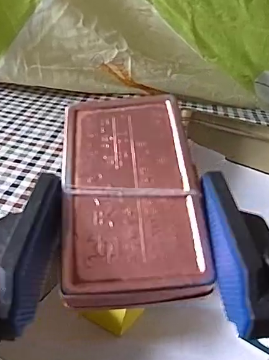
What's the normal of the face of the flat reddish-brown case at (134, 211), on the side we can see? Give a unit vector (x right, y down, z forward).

(-0.01, -0.53, -0.85)

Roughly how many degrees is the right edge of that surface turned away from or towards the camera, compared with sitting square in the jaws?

2° towards

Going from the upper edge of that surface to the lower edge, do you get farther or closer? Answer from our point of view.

closer

